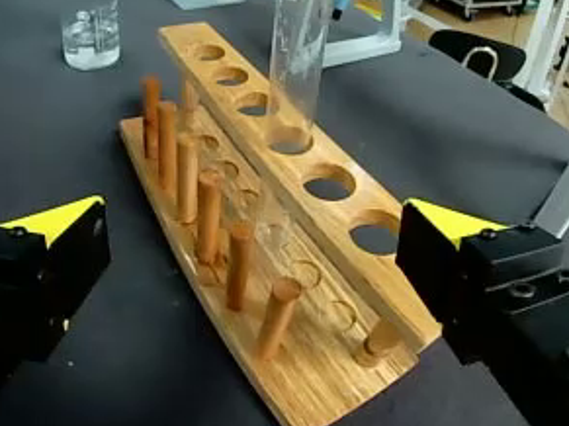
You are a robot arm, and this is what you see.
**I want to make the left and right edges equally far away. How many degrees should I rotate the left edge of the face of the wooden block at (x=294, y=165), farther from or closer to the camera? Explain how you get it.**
Normal (right, down, forward): x=0.10, y=-0.65, z=-0.75
Result: Turn it 9 degrees farther from the camera.

